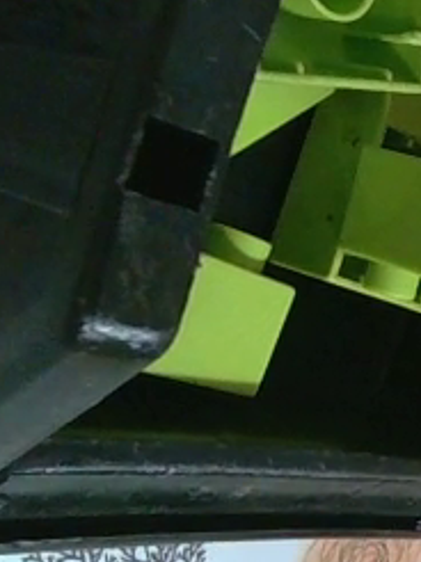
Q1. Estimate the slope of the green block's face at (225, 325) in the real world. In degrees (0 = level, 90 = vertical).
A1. 8°

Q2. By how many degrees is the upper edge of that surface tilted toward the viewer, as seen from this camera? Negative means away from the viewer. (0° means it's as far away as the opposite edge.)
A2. 7

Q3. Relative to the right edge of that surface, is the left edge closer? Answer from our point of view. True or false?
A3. true

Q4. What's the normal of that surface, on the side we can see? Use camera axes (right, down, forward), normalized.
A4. [0.51, 0.07, -0.85]

